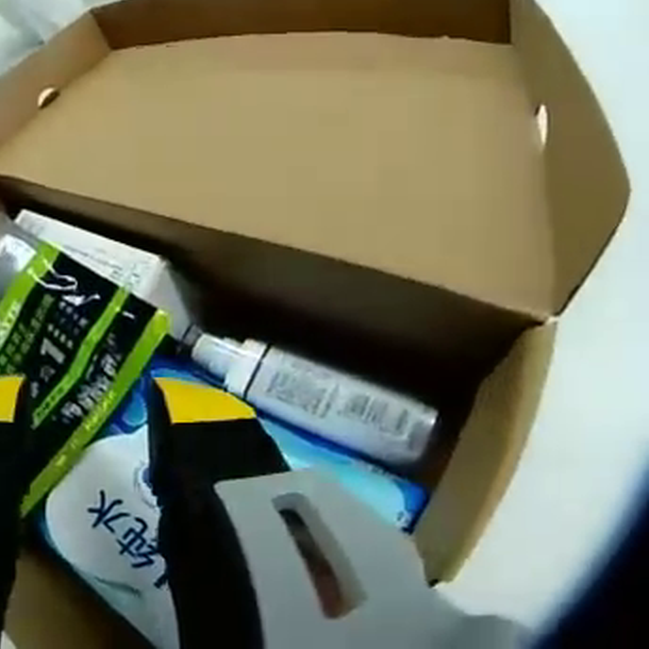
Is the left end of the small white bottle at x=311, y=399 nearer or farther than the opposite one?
Farther.
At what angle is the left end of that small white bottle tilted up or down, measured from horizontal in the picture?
25 degrees up.
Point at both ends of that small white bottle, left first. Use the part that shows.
x=195, y=342 and x=425, y=449
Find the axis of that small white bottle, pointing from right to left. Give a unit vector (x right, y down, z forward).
x=-0.91, y=-0.35, z=0.23
